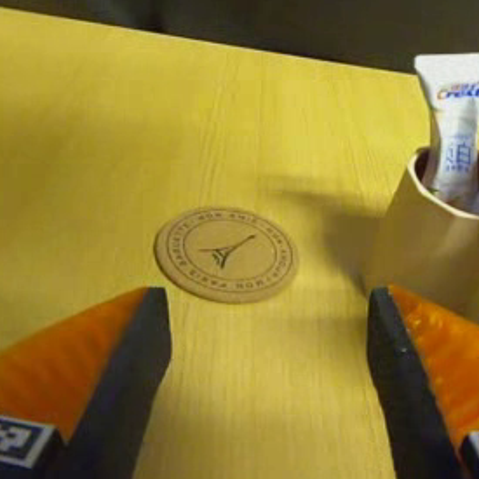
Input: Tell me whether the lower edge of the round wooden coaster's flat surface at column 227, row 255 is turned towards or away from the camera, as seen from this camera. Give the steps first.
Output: Normal (right, down, forward): (0.16, -0.66, -0.73)
Result: towards the camera
